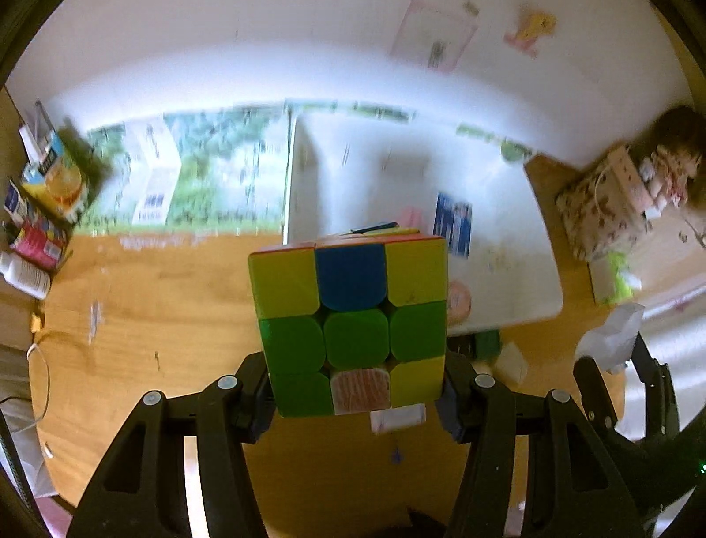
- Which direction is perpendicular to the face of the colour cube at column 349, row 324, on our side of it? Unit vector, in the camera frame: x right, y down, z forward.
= (0.07, 0.20, -0.98)
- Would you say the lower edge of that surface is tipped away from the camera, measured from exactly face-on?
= Yes.
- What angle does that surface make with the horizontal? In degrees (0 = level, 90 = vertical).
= 31°.
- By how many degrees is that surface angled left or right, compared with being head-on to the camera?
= Right by 3°.
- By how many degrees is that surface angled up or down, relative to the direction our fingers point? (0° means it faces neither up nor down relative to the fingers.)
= Up by 6°.
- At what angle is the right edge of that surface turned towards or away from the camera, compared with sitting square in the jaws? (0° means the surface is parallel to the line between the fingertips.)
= Away by 3°.
